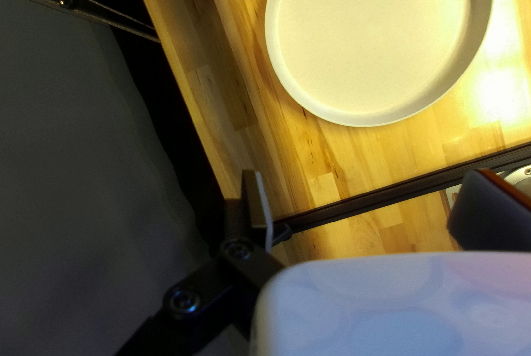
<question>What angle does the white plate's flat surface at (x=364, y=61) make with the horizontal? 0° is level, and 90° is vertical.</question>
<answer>2°</answer>
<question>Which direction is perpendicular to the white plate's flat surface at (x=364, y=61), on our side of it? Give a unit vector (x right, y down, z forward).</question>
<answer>[0.00, 0.25, -0.97]</answer>
